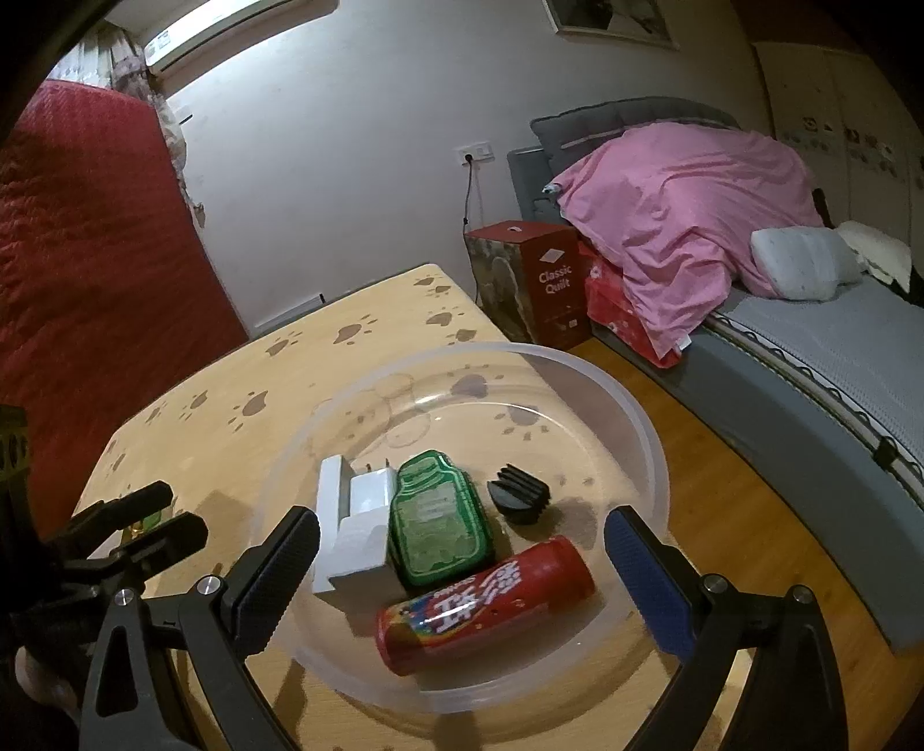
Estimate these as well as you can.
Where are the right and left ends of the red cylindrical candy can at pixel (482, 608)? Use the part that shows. (583, 559) and (376, 644)
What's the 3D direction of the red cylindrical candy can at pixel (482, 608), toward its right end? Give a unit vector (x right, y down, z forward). [0.92, -0.37, 0.14]
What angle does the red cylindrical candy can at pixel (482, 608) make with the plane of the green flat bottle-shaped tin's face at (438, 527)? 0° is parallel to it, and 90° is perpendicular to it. 12°
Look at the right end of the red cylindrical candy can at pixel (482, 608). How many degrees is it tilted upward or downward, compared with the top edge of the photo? 22° up
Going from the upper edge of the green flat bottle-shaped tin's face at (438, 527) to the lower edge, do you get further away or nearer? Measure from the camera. nearer
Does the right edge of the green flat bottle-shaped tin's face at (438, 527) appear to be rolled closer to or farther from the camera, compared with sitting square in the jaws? closer
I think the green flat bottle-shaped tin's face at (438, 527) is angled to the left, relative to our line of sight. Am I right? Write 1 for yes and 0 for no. 1
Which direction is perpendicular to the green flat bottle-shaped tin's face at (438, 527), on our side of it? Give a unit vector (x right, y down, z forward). [-0.37, -0.61, -0.70]
